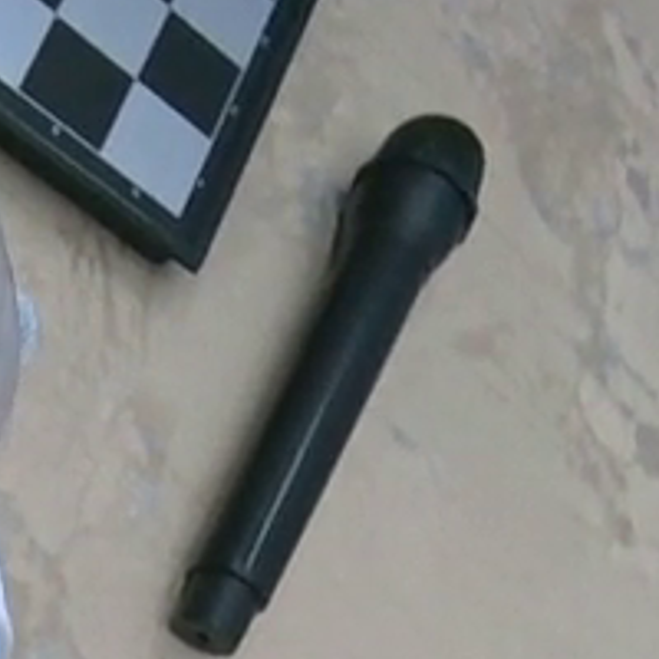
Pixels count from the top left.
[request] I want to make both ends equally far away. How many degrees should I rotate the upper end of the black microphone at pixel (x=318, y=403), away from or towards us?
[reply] Turn it 36 deg towards us.
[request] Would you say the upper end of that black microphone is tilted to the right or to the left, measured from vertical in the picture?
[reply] To the right.
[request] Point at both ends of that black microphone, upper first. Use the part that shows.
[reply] (x=451, y=118) and (x=202, y=650)
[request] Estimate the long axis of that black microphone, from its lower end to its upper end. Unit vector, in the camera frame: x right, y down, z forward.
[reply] [0.33, -0.73, 0.60]
